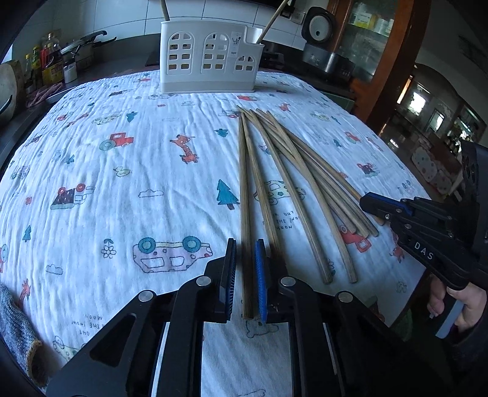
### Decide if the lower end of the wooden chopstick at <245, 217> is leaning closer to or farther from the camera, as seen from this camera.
closer

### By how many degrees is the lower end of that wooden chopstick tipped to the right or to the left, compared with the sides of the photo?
2 degrees right

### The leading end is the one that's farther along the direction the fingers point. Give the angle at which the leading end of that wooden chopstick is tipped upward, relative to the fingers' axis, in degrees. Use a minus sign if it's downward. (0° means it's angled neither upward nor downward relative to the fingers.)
36

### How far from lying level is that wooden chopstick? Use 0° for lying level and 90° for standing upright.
1 degree

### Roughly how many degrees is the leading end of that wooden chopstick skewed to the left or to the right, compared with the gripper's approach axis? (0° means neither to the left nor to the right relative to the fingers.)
2 degrees left

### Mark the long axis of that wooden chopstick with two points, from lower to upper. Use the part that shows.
<249, 318> and <241, 114>

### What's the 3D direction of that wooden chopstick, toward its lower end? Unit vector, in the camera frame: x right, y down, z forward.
[0.03, 0.78, -0.62]

